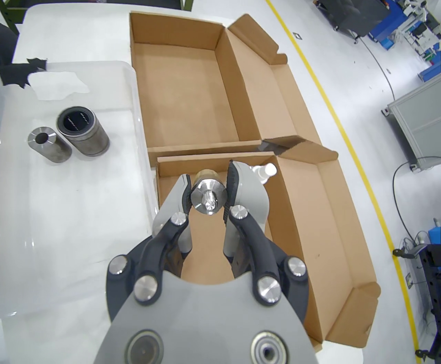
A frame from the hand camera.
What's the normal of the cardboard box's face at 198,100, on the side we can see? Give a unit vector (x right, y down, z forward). x=0.34, y=-0.24, z=-0.91
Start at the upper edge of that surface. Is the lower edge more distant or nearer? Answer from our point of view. Nearer
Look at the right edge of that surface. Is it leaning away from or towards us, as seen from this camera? Away
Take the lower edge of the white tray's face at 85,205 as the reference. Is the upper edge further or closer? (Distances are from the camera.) Further
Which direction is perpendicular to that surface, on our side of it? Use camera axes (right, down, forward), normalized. x=0.32, y=-0.24, z=-0.91
